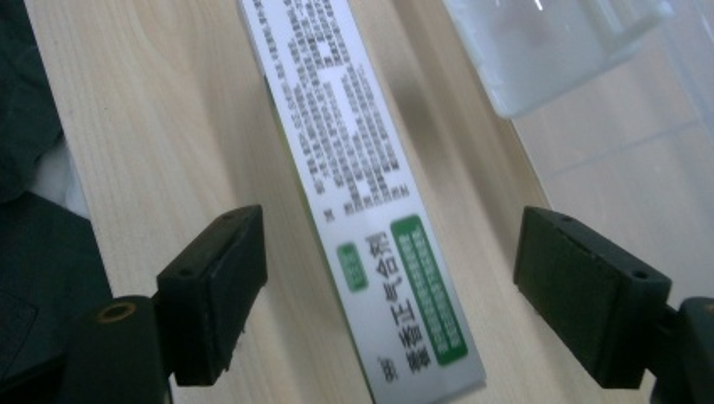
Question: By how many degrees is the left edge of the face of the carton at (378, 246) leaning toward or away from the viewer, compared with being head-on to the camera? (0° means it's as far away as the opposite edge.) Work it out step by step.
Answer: Normal (right, down, forward): (0.11, -0.12, -0.99)
Result: Toward by 9 degrees.

